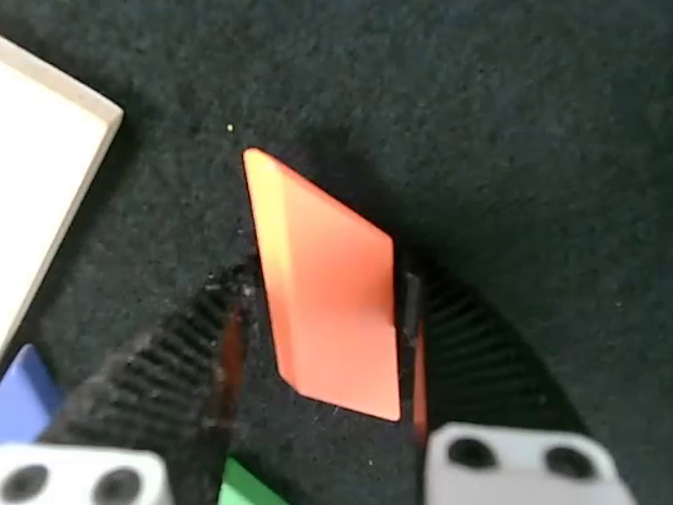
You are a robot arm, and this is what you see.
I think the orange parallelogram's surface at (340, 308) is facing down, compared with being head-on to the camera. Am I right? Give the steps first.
Normal (right, down, forward): [0.07, 0.53, -0.85]
Result: Yes.

